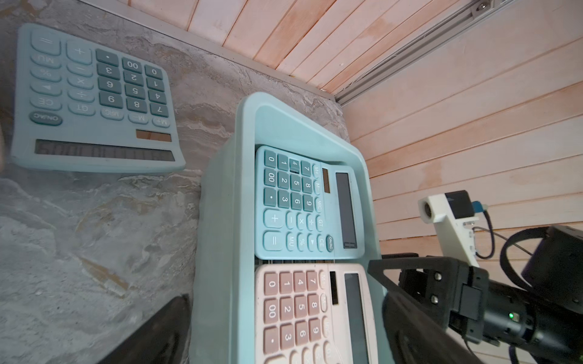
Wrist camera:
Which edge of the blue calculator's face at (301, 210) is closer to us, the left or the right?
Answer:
the left edge
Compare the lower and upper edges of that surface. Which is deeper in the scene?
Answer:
the upper edge
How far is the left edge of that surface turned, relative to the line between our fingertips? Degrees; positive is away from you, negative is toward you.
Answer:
-35
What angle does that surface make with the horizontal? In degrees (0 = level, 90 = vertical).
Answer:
8 degrees
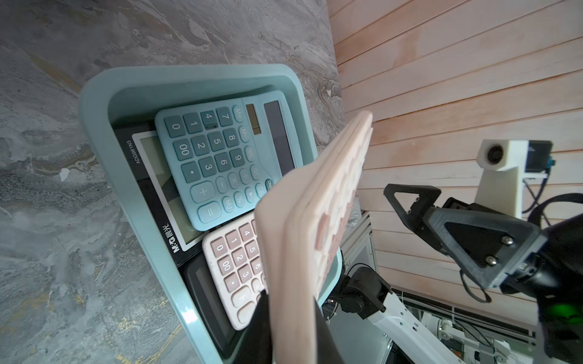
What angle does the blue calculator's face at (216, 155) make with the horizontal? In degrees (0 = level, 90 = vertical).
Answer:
13 degrees
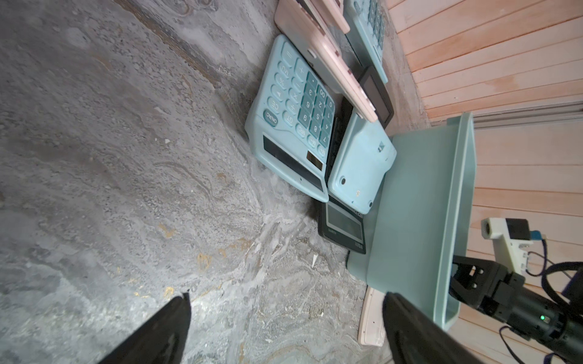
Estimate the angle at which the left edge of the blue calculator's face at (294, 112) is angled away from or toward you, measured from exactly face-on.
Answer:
toward me by 50 degrees
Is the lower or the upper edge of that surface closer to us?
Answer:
the lower edge
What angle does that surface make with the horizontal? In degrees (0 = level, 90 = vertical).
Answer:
8 degrees
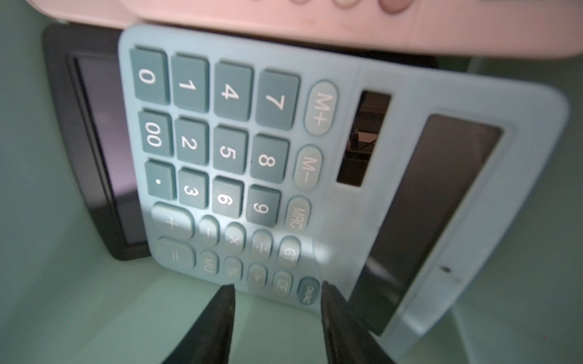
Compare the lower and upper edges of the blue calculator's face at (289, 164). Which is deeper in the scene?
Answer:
the lower edge
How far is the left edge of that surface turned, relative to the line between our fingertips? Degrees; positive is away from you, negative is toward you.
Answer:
11
